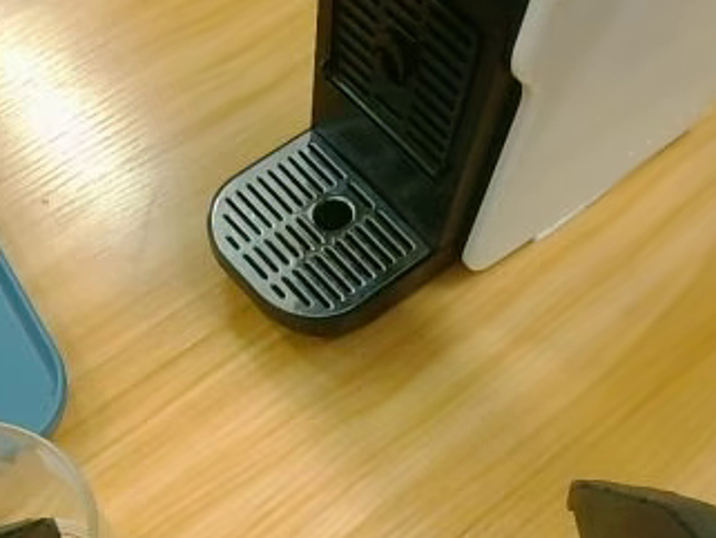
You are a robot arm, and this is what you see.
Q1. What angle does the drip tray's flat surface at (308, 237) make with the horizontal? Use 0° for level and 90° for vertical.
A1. 2°.

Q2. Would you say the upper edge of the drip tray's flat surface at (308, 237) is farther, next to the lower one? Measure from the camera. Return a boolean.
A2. True

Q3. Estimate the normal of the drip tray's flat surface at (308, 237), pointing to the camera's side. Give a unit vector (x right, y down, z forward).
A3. x=0.14, y=-0.61, z=-0.78

